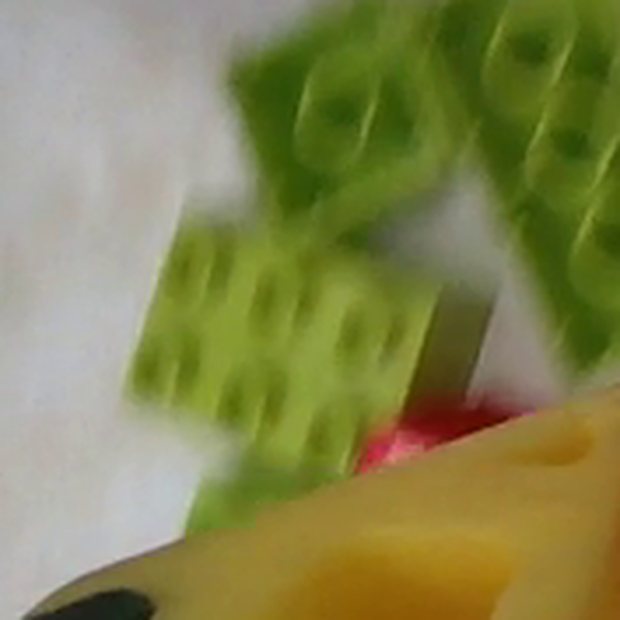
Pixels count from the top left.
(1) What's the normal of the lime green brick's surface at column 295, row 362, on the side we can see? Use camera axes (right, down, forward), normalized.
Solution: [-0.58, 0.09, -0.81]
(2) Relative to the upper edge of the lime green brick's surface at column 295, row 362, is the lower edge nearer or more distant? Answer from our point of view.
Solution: more distant
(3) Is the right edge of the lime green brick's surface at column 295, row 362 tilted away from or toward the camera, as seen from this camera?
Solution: toward
